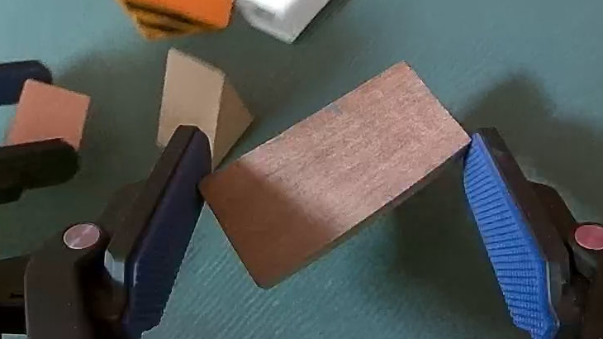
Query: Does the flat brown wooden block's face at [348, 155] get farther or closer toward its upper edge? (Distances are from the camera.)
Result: farther
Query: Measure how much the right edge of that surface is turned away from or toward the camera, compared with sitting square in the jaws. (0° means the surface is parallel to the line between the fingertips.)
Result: 3 degrees toward the camera
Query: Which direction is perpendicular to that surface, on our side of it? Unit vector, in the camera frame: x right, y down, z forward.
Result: [-0.10, -0.31, -0.95]
